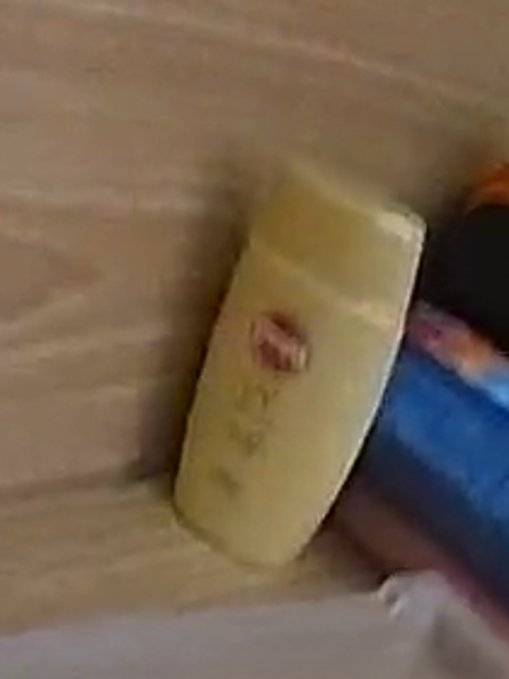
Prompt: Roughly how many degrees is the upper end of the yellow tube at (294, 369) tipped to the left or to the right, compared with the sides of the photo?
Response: 16 degrees to the right

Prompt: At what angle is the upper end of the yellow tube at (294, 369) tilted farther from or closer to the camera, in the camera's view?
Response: 17 degrees closer to the camera

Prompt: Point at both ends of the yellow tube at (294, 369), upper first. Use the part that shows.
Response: (346, 179) and (234, 559)

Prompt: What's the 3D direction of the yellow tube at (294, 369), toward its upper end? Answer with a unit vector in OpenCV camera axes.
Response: [0.30, -0.91, -0.29]

